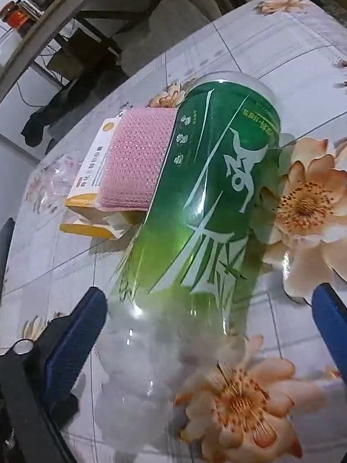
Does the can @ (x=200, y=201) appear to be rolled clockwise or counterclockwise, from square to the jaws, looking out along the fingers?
clockwise
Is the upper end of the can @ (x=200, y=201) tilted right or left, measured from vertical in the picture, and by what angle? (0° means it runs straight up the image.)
17° right
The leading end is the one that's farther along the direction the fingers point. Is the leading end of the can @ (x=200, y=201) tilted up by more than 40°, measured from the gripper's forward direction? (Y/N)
Y
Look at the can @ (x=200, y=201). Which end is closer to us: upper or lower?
lower
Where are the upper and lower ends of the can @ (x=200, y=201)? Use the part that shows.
(x=239, y=73) and (x=162, y=331)
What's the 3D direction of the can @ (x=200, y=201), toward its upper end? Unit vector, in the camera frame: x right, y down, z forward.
[0.29, -0.94, 0.17]
